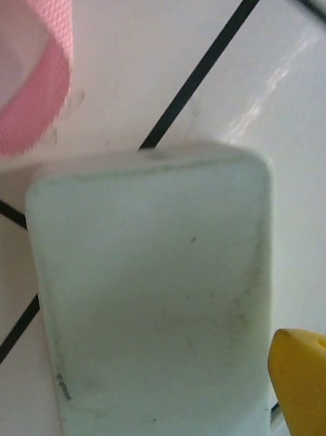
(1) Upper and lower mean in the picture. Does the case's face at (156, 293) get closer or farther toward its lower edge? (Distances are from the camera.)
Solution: Farther
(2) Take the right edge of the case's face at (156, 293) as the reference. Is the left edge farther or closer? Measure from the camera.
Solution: Closer
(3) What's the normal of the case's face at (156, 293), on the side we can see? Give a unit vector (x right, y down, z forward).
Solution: x=0.26, y=0.28, z=-0.93
